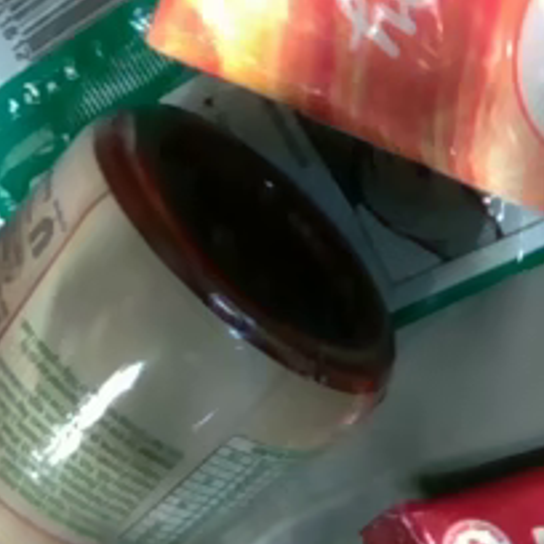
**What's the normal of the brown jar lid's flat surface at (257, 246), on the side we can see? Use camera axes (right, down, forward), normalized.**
(0.66, -0.61, -0.44)

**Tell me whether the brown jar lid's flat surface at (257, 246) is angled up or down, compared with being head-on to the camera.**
Up.

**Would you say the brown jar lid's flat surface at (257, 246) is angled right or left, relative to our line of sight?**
Right.

